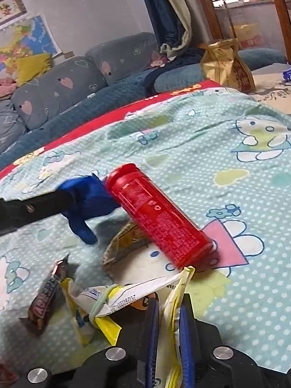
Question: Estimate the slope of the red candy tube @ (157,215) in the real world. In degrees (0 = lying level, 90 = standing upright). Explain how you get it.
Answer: Ends: lower (198,262); upper (116,168)
Axis, upper to lower (right, down, forward): (0.59, 0.66, -0.47)
Up: (-0.36, -0.79, -0.50)
Result: 30 degrees

